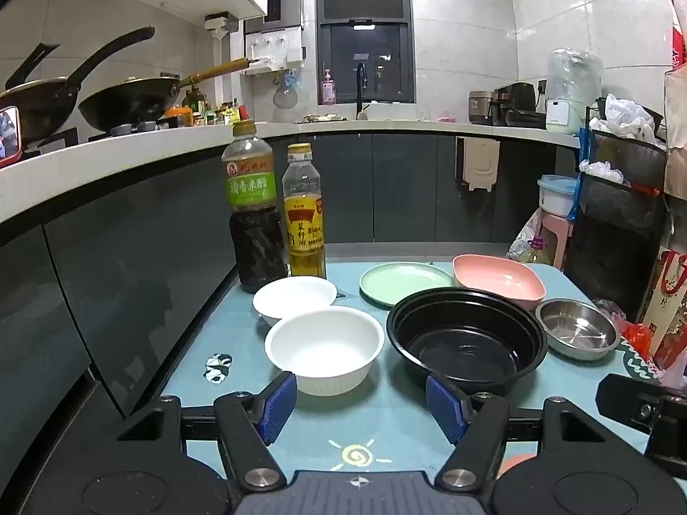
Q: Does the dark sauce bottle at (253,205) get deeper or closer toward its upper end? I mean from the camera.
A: Closer
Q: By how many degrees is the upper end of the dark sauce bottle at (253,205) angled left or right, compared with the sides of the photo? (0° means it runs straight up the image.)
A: 6° left
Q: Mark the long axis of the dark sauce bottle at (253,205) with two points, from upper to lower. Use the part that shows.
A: (246,119) and (265,291)
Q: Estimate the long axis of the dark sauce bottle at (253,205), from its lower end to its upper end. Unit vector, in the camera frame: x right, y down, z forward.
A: x=-0.04, y=-0.93, z=-0.37
